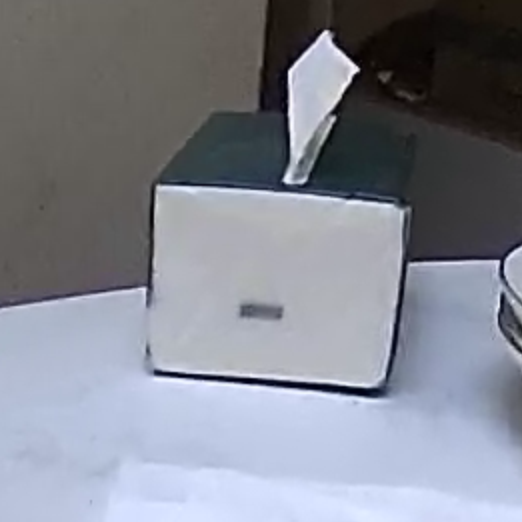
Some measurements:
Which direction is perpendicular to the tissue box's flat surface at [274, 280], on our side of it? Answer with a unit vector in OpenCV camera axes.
(-0.11, 0.29, -0.95)
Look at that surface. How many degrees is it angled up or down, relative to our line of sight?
down by 18°
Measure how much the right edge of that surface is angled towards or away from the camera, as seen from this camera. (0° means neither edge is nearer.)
towards by 6°
